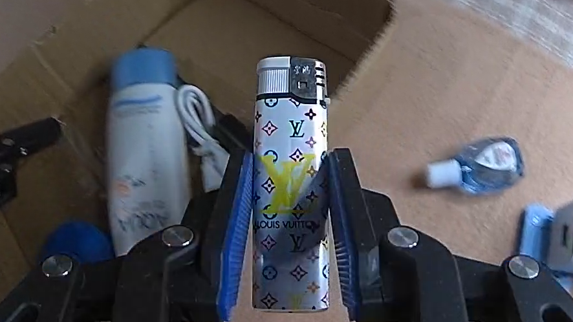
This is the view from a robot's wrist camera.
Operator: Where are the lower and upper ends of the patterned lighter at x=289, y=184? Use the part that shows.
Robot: x=285, y=312 and x=292, y=56
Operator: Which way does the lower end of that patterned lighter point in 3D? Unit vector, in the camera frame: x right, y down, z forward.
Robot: [-0.03, 1.00, -0.06]
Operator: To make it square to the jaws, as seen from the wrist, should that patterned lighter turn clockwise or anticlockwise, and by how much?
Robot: turn it 2° anticlockwise
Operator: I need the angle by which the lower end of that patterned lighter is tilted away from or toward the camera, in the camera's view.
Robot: 0°
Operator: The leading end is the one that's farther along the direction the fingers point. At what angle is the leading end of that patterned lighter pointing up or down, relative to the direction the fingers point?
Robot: 57° up
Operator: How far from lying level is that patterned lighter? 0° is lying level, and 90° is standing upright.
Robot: 18°
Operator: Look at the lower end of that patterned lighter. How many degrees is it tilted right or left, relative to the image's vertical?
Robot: 2° left
